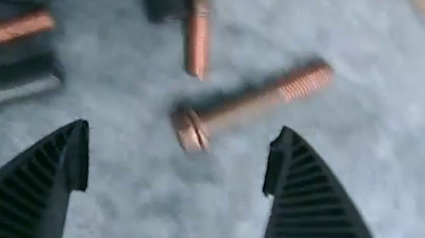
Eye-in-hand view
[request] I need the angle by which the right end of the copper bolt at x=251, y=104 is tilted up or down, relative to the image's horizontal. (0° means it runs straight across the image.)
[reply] Up by 23°.
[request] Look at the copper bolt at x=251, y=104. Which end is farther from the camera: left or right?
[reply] Right.
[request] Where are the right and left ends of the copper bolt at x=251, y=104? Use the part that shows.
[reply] x=332, y=70 and x=176, y=135
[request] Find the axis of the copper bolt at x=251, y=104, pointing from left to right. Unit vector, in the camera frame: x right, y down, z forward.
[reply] [0.89, -0.39, 0.25]
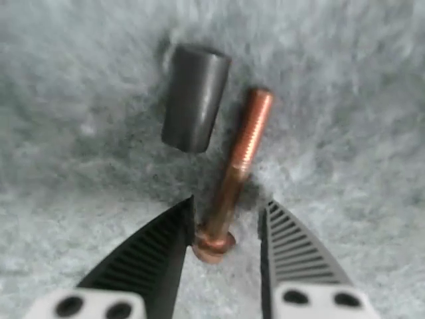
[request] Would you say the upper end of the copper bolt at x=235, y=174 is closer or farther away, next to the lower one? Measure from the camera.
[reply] Closer.
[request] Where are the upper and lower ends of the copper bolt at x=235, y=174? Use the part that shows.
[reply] x=264, y=89 and x=206, y=262
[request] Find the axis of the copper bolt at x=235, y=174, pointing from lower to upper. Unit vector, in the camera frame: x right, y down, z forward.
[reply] [0.27, -0.89, -0.36]
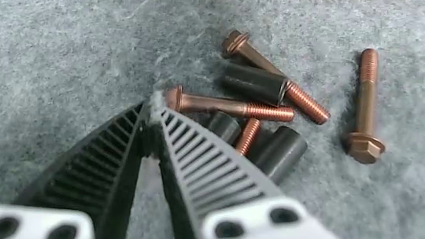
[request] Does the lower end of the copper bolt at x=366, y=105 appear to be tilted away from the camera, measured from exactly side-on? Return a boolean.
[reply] False
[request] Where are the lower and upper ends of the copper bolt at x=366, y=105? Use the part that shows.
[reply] x=362, y=163 and x=370, y=49
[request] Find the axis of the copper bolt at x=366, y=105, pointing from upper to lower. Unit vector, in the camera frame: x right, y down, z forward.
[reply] [-0.31, 0.82, -0.49]
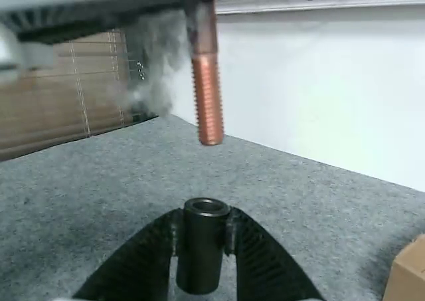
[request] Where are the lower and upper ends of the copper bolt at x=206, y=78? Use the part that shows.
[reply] x=212, y=145 and x=200, y=2
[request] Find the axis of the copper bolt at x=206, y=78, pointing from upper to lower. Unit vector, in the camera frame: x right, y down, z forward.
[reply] [0.08, 0.97, 0.21]
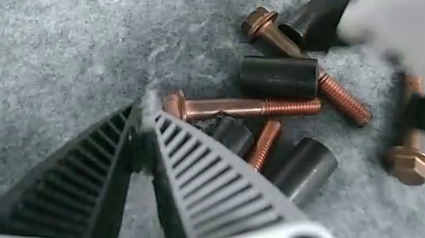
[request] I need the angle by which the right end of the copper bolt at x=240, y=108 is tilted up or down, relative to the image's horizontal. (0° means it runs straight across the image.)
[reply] Up by 2°.
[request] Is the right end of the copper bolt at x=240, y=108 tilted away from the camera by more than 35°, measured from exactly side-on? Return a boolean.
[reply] False
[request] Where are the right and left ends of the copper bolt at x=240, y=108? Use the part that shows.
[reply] x=320, y=106 and x=163, y=110
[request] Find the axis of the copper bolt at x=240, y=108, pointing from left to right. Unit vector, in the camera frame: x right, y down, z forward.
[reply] [0.98, -0.04, 0.19]
